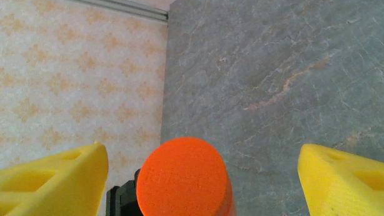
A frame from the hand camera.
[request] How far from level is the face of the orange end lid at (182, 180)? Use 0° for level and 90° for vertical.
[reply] 56 degrees.
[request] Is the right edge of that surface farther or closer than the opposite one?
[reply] Closer.
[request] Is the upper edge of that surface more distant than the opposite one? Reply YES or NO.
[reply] YES
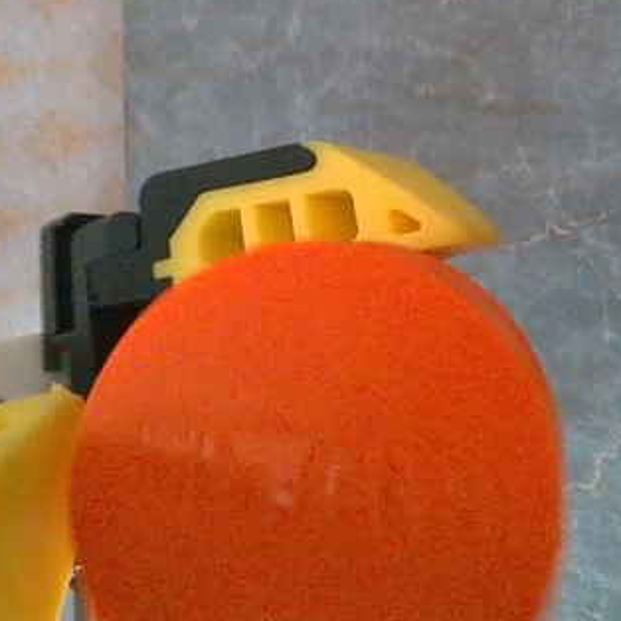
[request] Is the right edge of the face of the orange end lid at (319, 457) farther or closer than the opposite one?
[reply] Closer.
